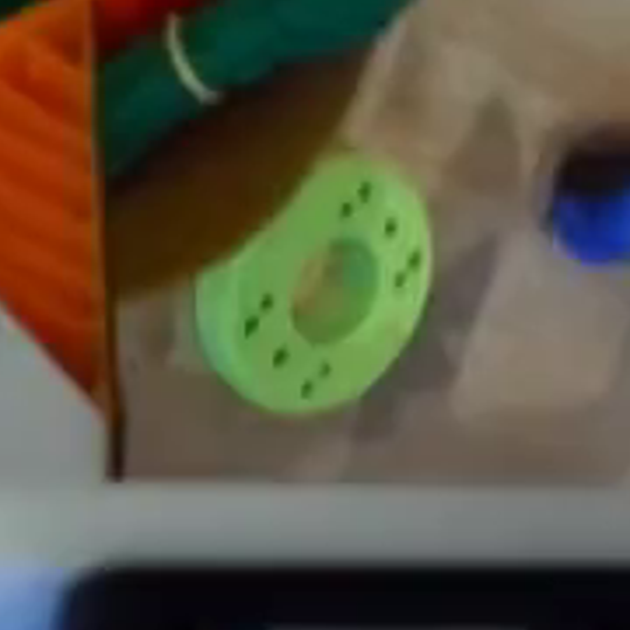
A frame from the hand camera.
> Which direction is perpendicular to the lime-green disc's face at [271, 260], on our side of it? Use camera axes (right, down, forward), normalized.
x=0.63, y=0.37, z=-0.68
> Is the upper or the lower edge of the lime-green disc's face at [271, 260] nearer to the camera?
Upper.
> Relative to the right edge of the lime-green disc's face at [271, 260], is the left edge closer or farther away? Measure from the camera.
Closer.
